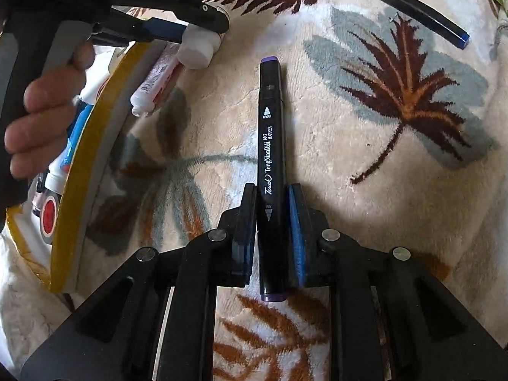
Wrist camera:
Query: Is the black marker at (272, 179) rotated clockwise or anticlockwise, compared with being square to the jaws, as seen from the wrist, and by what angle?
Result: 2 degrees anticlockwise
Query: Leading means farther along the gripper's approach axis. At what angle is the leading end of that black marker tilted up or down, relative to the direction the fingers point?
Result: 49 degrees up
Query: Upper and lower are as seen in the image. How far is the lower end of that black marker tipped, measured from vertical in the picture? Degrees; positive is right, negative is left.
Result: 1
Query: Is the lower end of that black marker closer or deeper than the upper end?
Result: closer
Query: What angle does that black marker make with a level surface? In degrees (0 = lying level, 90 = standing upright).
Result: 0 degrees
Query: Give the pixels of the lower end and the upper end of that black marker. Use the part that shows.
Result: (274, 301) and (269, 56)
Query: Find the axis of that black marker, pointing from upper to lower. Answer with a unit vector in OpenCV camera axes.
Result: (-0.01, 0.97, -0.23)
